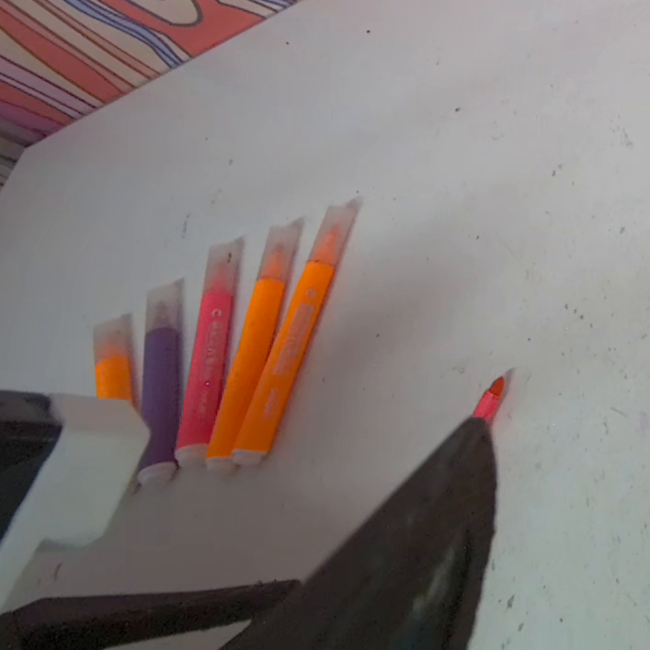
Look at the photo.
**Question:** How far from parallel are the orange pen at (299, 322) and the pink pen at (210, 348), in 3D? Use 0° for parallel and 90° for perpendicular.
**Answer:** 23°

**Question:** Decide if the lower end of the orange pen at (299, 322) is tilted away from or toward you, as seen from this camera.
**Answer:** toward

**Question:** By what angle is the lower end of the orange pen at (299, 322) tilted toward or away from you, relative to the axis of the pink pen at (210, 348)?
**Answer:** away by 18°

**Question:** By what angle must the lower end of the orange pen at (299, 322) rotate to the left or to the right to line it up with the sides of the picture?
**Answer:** turn it right by 21°

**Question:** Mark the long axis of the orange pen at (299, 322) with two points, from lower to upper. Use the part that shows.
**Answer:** (245, 465) and (346, 199)

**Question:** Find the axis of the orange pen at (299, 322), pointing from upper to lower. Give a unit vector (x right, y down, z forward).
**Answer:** x=-0.24, y=0.93, z=-0.27

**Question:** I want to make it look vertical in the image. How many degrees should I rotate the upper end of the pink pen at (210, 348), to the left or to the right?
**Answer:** turn it left by 10°

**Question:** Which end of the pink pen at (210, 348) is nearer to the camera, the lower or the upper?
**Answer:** lower

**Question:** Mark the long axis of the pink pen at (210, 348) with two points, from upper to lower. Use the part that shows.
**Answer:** (228, 241) and (190, 467)

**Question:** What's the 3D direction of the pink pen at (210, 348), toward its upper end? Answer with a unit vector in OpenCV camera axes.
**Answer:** x=-0.04, y=-0.83, z=0.55

